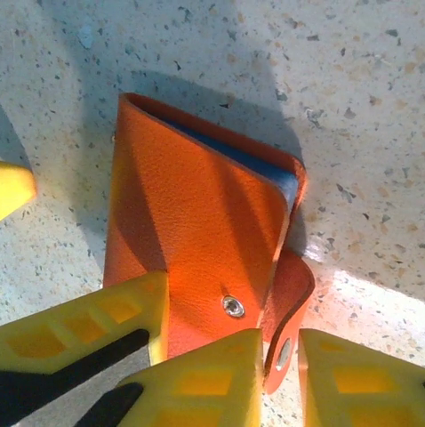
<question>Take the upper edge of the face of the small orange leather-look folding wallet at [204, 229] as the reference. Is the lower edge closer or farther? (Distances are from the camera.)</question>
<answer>farther</answer>
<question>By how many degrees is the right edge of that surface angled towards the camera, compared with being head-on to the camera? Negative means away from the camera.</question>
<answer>40</answer>
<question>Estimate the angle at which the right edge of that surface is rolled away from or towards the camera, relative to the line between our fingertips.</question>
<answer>26 degrees towards</answer>
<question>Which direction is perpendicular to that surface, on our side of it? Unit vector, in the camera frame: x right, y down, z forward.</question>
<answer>[-0.59, 0.29, -0.76]</answer>
